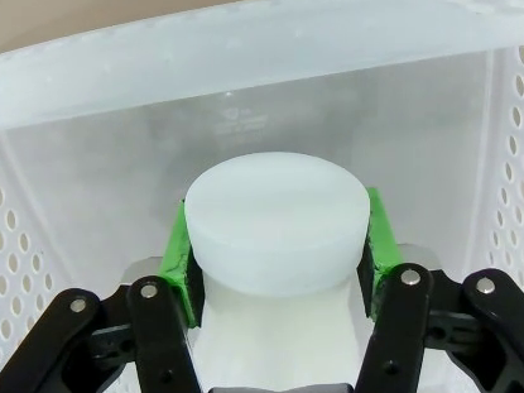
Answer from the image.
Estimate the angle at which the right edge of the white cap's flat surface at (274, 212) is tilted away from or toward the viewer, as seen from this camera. Toward by 1°.
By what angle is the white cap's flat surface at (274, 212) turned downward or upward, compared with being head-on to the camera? Up by 39°.
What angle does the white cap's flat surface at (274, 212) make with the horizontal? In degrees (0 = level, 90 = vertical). 80°.
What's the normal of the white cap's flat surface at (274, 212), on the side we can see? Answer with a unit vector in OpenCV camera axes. [-0.04, -0.66, -0.75]
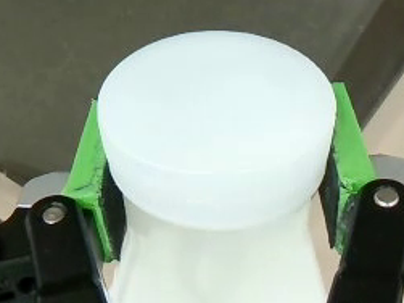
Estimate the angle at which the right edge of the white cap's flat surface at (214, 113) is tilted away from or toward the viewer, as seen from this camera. Away by 1°.
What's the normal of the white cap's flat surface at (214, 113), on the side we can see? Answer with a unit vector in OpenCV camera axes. [0.00, -0.70, -0.72]
